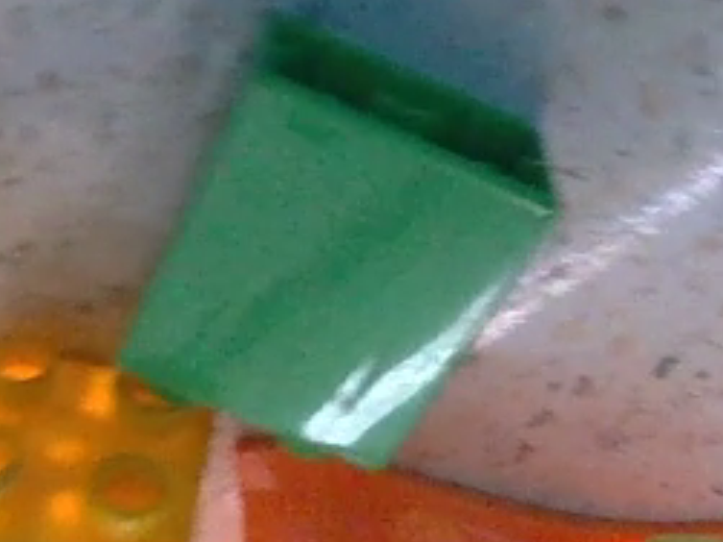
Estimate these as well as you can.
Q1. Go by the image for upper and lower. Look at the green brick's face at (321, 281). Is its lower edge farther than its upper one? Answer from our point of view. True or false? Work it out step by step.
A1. Normal (right, down, forward): [-0.02, 0.55, -0.84]
Result: True

